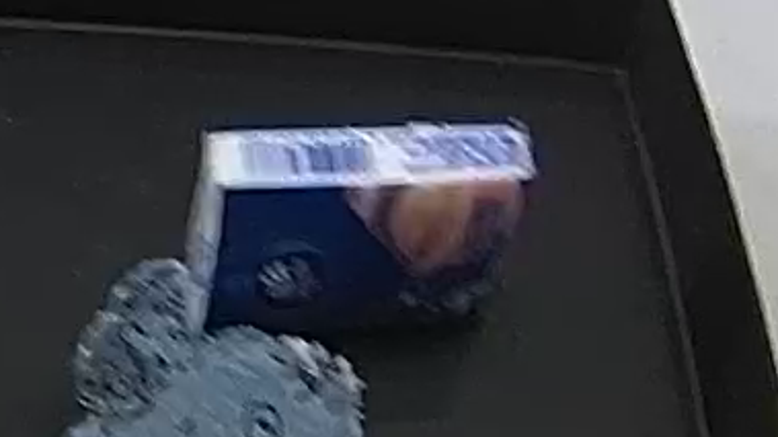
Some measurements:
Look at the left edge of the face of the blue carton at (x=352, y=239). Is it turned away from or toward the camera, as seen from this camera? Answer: toward
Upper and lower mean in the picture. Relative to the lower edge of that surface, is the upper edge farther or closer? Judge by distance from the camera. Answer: closer
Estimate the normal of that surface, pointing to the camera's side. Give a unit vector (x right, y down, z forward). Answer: [0.22, 0.65, -0.73]
